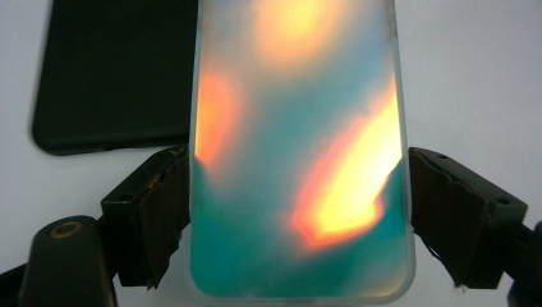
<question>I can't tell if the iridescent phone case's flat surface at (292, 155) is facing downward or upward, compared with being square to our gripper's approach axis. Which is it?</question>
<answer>Up</answer>
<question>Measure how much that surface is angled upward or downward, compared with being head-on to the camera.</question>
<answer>Up by 12°</answer>
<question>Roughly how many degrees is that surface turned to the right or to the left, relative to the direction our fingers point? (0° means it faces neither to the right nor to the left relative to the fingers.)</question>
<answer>Left by 2°</answer>
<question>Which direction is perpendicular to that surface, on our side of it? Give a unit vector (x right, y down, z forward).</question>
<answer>(-0.03, -0.21, -0.98)</answer>
